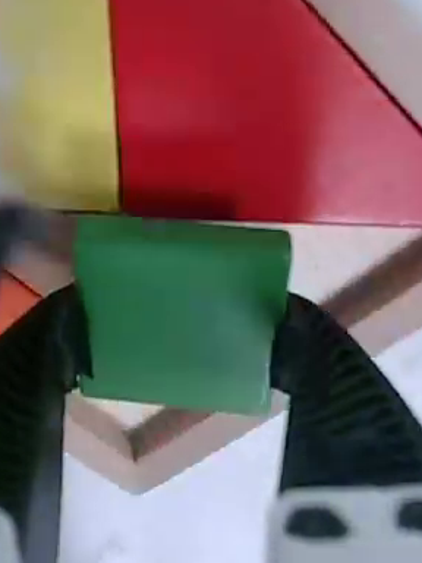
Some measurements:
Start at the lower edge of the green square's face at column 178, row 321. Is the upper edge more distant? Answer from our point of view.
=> No.
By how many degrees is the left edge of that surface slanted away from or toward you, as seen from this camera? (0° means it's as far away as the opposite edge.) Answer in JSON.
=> {"direction": "away", "degrees": 5}
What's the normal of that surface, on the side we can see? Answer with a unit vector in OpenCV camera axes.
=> (-0.03, 0.50, -0.87)
